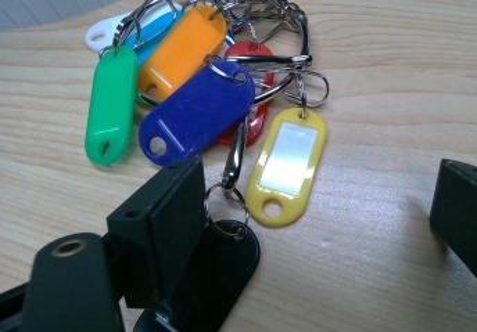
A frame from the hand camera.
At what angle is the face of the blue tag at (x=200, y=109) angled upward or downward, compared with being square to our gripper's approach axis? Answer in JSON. {"direction": "up", "degrees": 14}
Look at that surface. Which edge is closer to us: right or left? Right.
